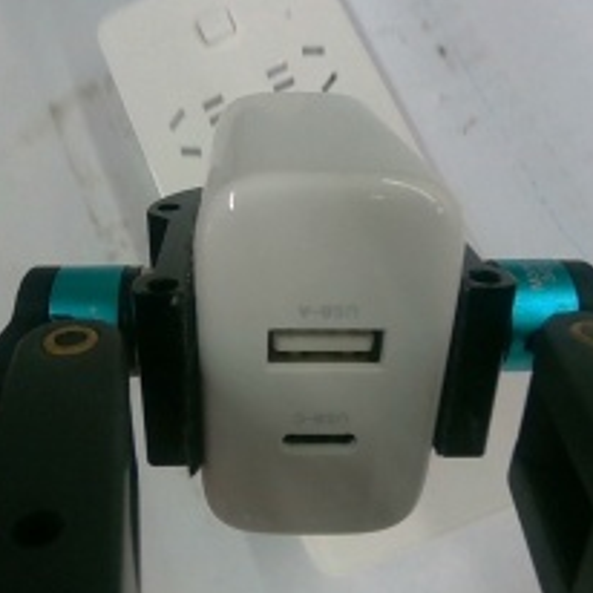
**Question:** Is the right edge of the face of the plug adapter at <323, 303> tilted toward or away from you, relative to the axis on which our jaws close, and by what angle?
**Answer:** toward by 1°

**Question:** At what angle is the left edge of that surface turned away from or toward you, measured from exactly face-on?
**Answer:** toward by 6°

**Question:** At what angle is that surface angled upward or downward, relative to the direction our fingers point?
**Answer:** down by 6°

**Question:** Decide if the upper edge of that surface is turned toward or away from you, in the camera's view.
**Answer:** toward

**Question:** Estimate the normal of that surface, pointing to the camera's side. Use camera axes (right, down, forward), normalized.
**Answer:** (0.06, 0.44, -0.90)

